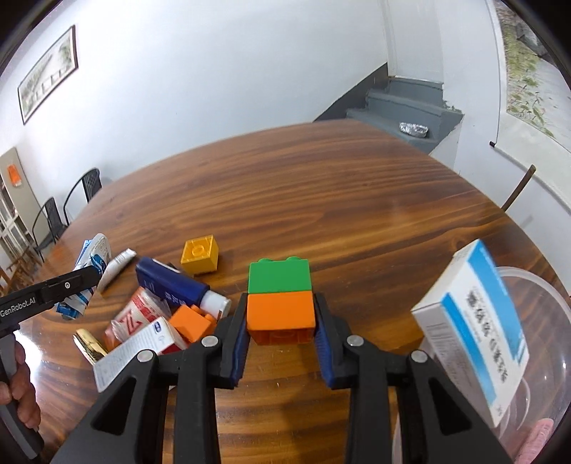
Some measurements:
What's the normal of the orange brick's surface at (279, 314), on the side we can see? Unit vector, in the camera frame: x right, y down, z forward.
[-0.05, -0.67, -0.74]
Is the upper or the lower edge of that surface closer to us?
lower
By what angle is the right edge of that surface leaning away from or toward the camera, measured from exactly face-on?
4 degrees toward
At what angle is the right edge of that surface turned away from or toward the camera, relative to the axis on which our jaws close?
4 degrees toward
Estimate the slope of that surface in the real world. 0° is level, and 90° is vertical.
10 degrees
